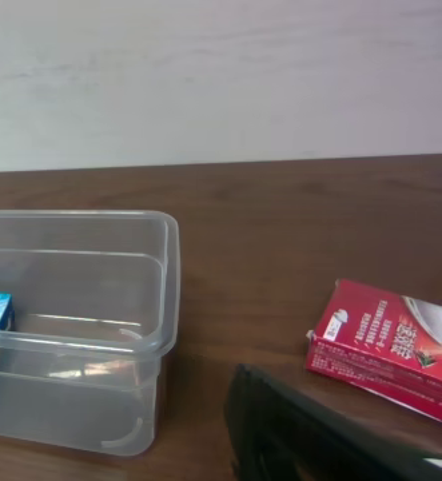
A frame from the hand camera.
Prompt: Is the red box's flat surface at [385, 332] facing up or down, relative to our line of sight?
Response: up

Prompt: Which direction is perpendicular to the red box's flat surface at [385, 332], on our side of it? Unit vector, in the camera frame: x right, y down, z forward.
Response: x=0.06, y=-0.85, z=-0.53

